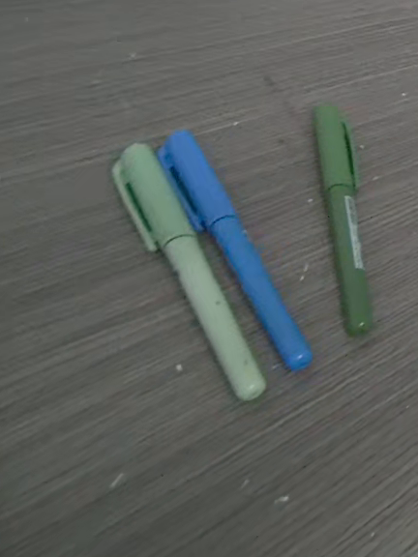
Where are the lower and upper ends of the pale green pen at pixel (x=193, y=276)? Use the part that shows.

(x=259, y=396) and (x=121, y=147)

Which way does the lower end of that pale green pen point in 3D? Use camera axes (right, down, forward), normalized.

[0.36, 0.73, -0.58]

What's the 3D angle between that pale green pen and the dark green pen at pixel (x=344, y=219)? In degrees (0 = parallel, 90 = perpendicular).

20 degrees

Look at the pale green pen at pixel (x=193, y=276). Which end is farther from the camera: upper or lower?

the upper end

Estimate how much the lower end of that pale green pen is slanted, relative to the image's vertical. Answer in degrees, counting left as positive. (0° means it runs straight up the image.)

-29

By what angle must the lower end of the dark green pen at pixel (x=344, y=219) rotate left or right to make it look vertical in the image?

turn it left by 7 degrees

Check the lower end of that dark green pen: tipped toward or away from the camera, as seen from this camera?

toward the camera

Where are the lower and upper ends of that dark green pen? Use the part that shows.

(x=358, y=335) and (x=330, y=104)

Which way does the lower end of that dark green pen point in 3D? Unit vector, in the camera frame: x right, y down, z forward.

[0.03, 0.82, -0.58]

